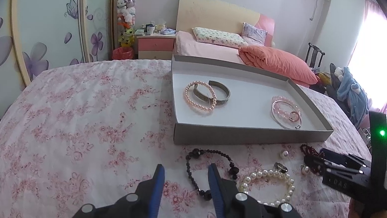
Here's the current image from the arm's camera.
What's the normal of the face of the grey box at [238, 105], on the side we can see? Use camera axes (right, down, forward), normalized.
[0.16, -0.75, -0.64]
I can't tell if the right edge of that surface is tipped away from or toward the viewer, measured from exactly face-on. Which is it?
Away.
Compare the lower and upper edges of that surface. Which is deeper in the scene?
Upper.
